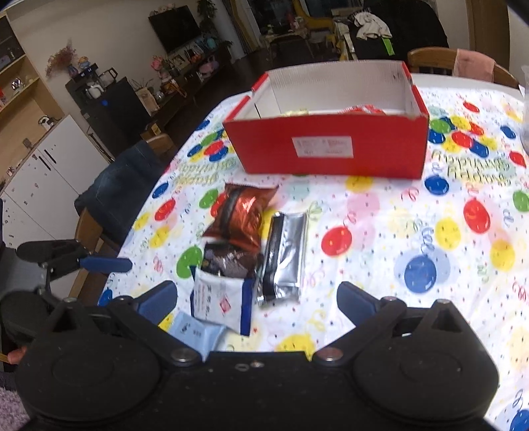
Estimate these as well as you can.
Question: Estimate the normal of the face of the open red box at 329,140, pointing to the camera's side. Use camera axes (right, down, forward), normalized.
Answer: (-0.31, 0.82, -0.49)

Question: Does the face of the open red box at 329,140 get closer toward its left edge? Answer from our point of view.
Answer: no

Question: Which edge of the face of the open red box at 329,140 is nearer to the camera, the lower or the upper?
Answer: upper

